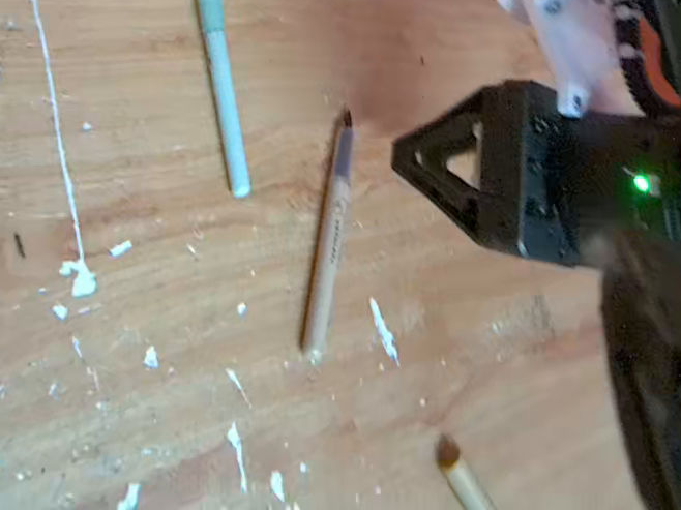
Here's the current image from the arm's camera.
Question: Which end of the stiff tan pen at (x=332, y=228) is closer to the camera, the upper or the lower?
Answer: Lower.

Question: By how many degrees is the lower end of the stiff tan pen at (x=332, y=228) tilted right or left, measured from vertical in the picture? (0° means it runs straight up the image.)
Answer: Left by 9°.

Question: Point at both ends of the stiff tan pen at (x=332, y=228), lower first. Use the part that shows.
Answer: (x=311, y=363) and (x=350, y=110)

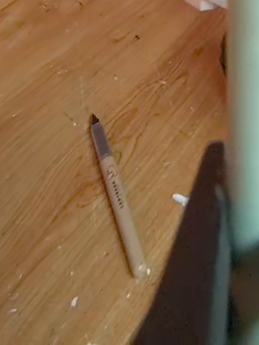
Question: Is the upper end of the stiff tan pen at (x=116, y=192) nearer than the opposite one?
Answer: No.

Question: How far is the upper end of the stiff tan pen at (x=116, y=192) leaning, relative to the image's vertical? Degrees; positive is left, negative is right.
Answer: 17

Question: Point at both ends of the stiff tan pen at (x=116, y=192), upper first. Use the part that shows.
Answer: (x=92, y=115) and (x=142, y=278)

